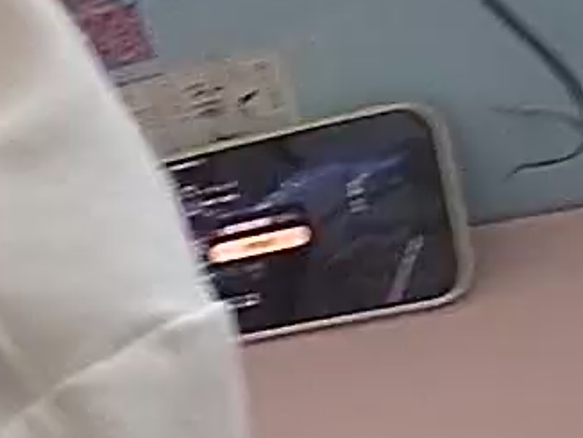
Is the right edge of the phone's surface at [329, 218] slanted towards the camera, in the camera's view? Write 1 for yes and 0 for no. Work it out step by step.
Normal (right, down, forward): (-0.32, 0.04, -0.95)
Result: 1
